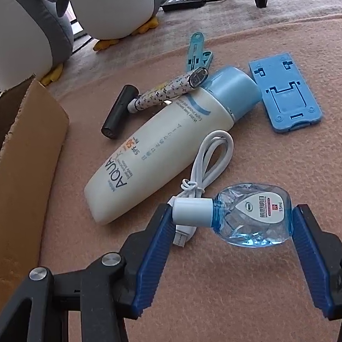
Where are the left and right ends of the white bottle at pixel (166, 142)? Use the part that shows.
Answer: (88, 212) and (248, 74)
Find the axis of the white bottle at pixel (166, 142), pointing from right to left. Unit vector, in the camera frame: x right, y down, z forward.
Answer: x=-0.75, y=0.66, z=0.06
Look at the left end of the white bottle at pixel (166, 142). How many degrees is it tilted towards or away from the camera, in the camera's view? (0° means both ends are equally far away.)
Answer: 0°
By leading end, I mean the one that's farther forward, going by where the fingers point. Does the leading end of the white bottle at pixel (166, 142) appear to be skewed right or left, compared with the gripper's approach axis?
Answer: right
